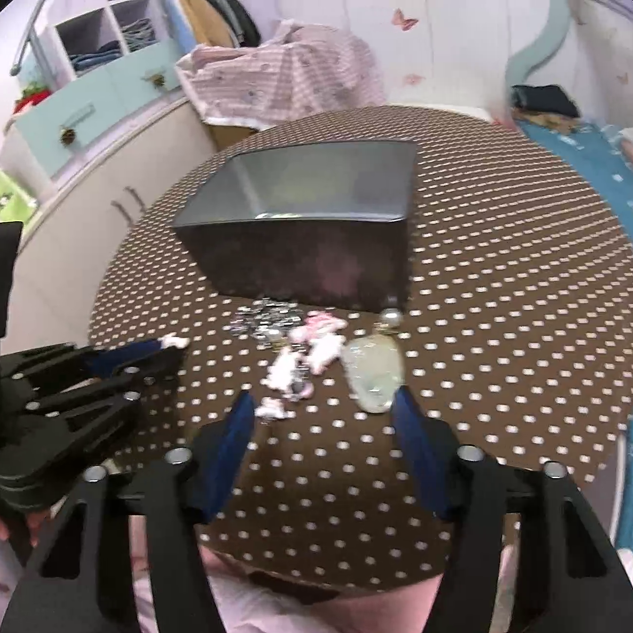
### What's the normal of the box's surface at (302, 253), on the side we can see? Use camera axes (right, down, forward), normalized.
[-0.30, 0.81, -0.50]

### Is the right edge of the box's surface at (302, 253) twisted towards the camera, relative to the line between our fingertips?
yes

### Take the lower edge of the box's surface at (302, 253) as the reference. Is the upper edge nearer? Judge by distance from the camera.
yes

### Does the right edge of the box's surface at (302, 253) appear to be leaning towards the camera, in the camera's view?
yes

